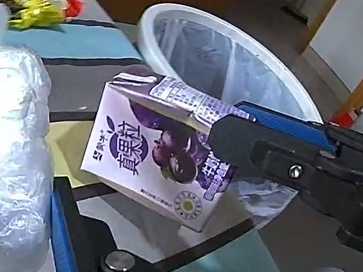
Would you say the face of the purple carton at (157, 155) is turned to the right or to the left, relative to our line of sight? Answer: Left.
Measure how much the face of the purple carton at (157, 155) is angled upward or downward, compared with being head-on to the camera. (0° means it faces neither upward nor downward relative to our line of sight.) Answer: Down by 24 degrees.
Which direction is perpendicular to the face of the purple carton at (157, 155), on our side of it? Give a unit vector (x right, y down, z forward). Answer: (-0.17, 0.35, -0.92)
